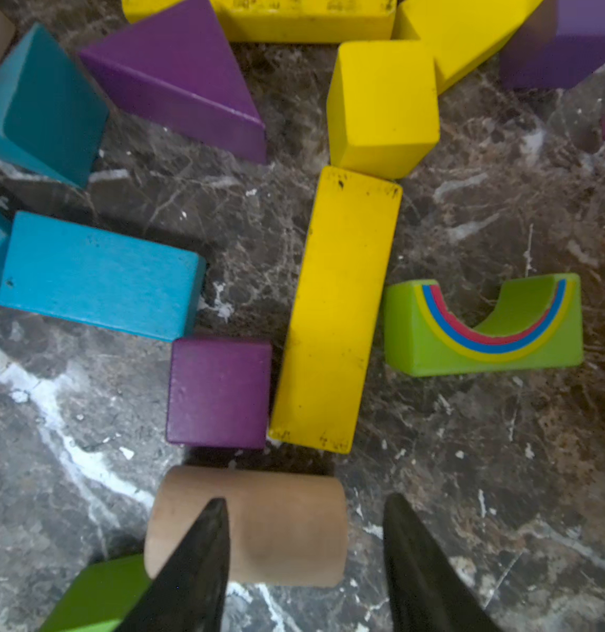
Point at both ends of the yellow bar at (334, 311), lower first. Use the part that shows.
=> (306, 447) and (363, 173)
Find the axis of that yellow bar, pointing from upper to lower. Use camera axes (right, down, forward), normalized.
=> x=-0.22, y=0.98, z=0.00
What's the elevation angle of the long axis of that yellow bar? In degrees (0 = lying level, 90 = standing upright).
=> 0°
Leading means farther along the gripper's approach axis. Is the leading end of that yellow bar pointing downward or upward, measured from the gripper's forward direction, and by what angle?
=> upward by 63°
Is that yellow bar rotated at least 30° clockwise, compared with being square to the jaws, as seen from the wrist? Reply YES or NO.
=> NO
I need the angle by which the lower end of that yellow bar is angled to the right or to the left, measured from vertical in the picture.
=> to the left by 12°
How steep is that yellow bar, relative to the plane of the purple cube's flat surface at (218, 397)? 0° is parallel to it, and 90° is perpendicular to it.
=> 0°
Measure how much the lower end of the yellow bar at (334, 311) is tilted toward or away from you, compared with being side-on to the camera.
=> toward me by 2°
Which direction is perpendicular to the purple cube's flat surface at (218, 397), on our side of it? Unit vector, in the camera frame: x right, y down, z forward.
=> x=0.10, y=0.01, z=-1.00
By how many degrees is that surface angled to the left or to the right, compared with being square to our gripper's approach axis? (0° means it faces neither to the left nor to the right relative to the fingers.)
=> to the right by 7°
